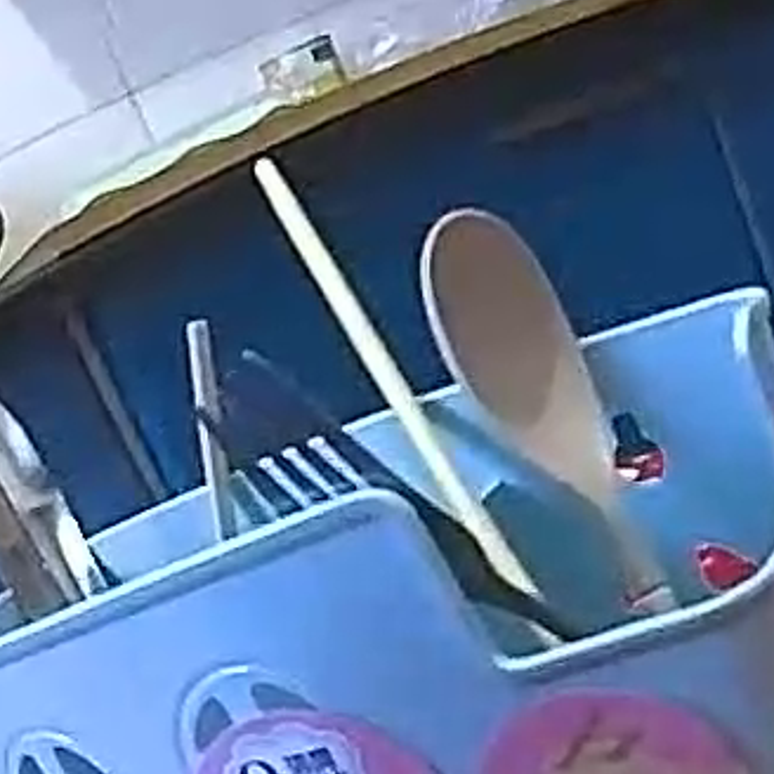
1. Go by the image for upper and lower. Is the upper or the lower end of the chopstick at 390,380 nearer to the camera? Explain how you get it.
Ends: upper 257,159; lower 525,602
Axis, lower to upper (right, down, forward): (-0.41, -0.67, 0.62)
Result: The lower end
